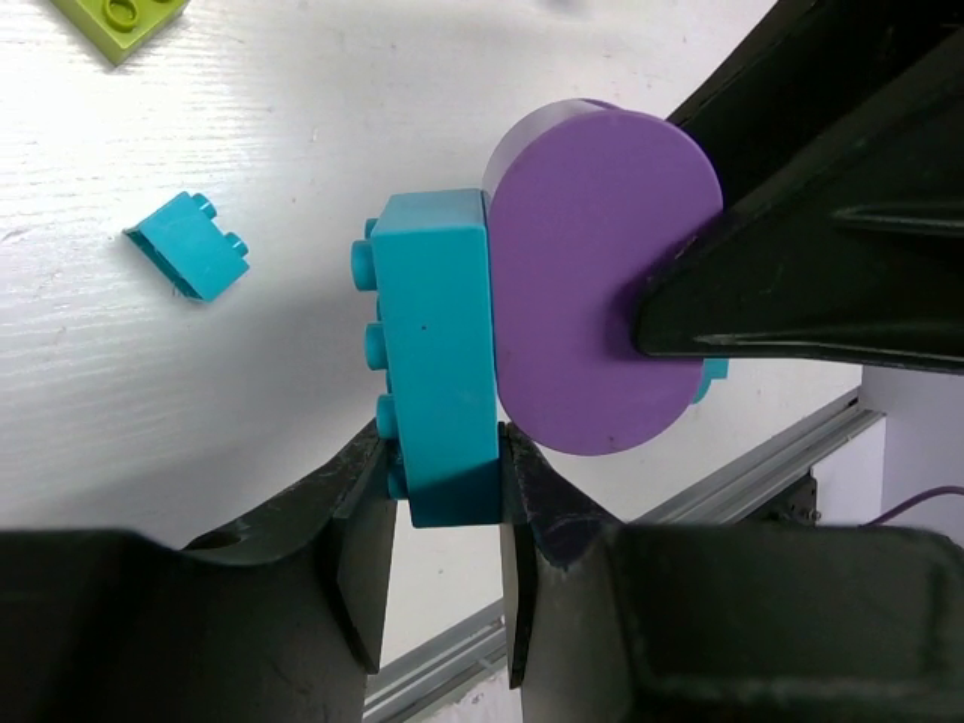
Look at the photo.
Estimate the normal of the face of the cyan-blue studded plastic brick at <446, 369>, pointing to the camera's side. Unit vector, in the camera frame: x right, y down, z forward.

[-0.01, 0.47, -0.88]

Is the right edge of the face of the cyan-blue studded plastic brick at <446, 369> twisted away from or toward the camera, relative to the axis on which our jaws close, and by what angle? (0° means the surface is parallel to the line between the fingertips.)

toward the camera by 1°

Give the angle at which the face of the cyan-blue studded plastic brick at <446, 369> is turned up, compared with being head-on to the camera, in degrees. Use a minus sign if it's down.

-29

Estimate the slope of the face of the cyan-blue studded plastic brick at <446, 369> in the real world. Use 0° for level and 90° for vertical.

42°

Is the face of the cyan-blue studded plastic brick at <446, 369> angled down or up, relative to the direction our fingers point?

up

